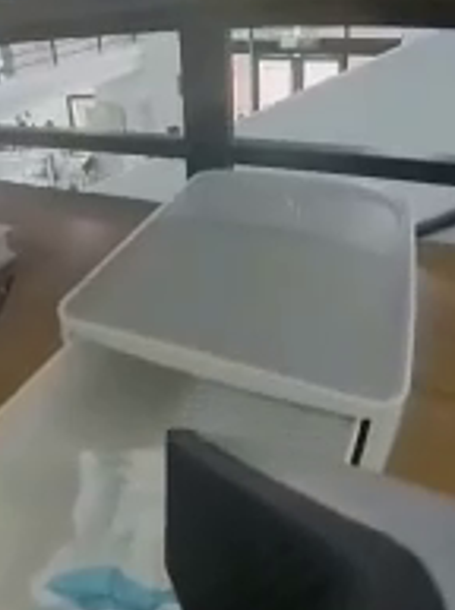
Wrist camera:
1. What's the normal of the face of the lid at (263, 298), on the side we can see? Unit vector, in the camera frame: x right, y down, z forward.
[0.05, -0.78, -0.62]
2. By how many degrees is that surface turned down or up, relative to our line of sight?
52° up
